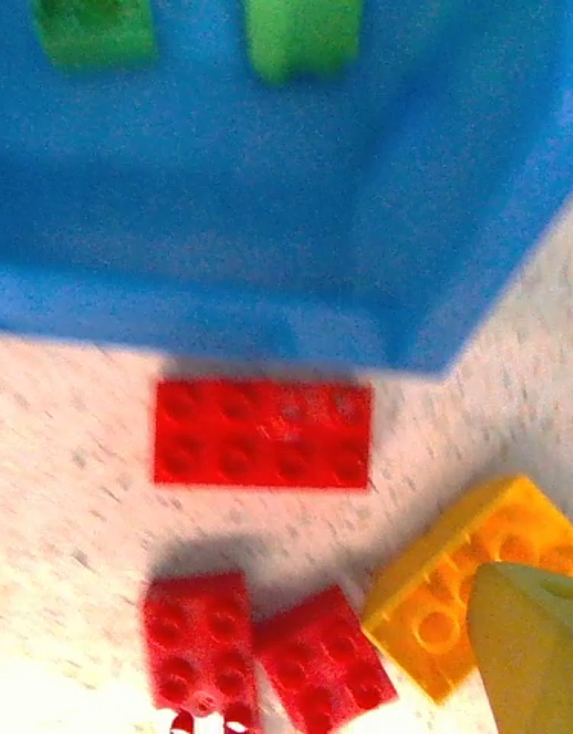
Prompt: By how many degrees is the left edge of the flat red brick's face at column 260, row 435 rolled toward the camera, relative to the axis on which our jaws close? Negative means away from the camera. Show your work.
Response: Normal (right, down, forward): (0.11, -0.06, -0.99)
Line between the fingertips: (1.00, -0.01, 0.10)
Result: 1

